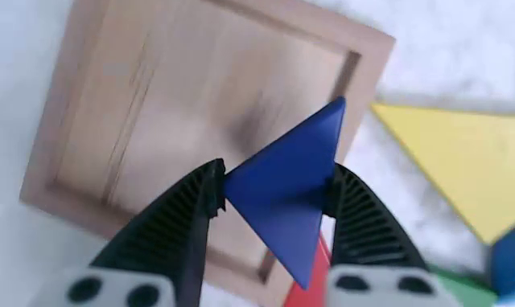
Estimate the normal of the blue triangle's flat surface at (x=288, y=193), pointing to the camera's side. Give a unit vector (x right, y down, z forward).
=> x=-0.15, y=0.31, z=-0.94
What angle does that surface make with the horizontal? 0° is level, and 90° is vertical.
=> 2 deg
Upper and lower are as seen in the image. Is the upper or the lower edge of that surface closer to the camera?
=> the upper edge
